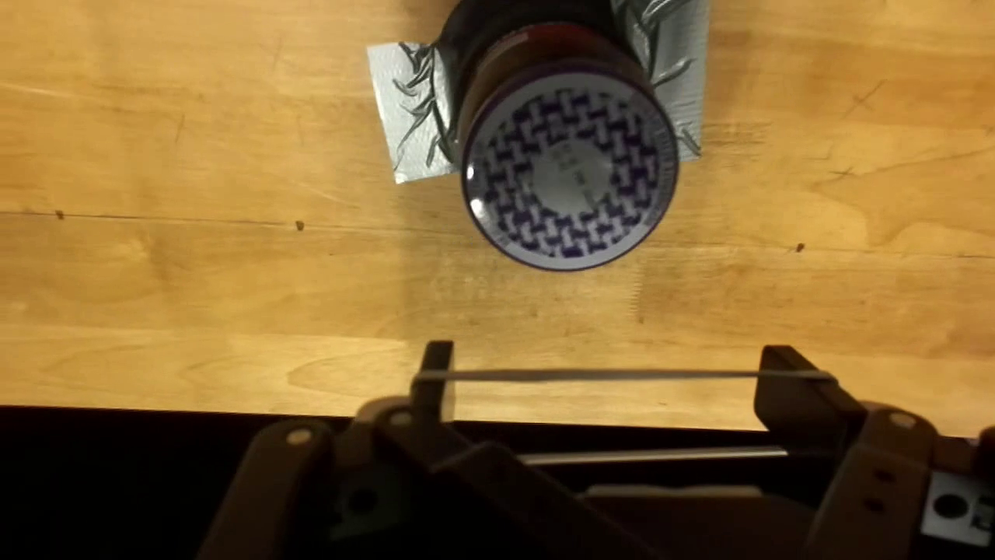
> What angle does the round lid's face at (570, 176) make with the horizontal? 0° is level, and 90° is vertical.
5°
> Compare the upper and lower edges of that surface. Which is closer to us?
The upper edge
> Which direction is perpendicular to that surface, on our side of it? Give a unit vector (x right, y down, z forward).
(-0.08, 0.50, -0.86)
